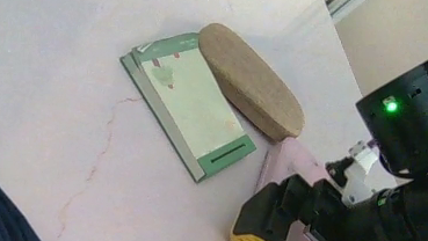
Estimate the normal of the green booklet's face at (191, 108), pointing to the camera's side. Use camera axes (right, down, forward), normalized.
x=0.65, y=-0.47, z=-0.60

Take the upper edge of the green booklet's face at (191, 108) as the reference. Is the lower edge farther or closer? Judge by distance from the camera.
Closer

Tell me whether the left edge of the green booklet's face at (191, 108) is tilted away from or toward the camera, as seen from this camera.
Toward

